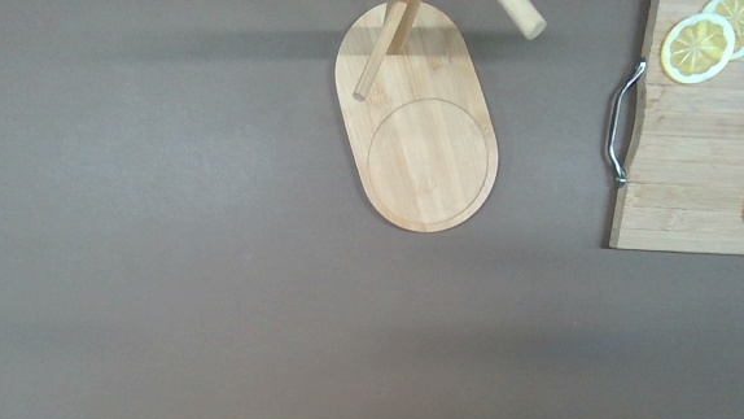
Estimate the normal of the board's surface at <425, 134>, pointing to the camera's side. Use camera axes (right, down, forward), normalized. [0.04, 0.02, -1.00]
